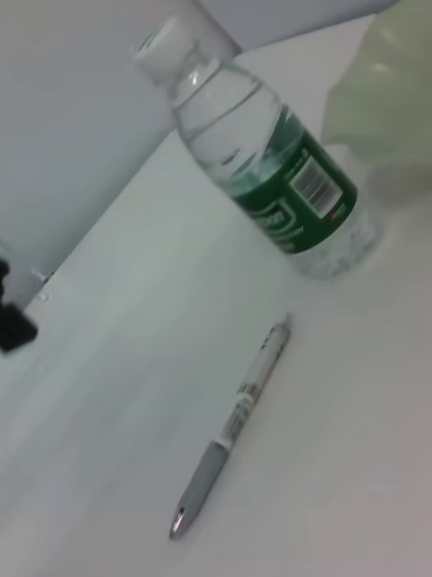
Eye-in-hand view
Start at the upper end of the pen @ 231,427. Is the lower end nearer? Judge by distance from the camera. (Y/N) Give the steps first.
Ends: lower 173,540; upper 287,320
Axis, upper to lower (right, down, forward): (-0.46, 0.79, -0.41)
Result: Y

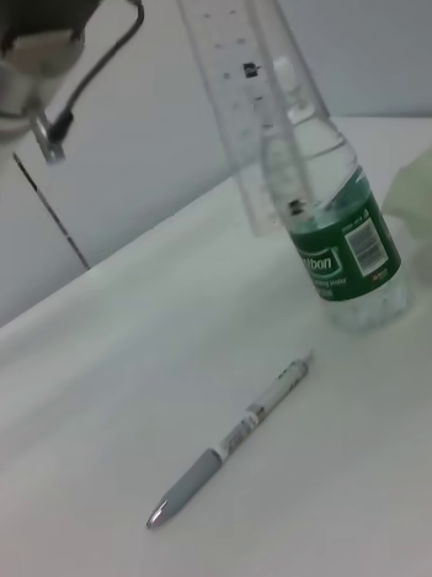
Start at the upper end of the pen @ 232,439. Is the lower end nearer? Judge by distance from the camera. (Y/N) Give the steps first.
Ends: lower 148,528; upper 312,354
Axis, upper to lower (right, down, forward): (-0.67, 0.60, -0.44)
Result: Y

